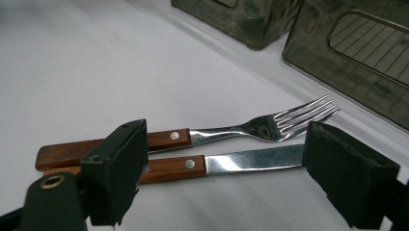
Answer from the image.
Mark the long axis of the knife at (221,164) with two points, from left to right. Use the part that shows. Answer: (139,172) and (305,156)
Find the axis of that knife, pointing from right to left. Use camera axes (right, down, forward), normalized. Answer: x=-0.99, y=0.06, z=-0.15
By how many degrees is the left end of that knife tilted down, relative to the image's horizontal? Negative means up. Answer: 6
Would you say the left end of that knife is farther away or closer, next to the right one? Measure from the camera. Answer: closer
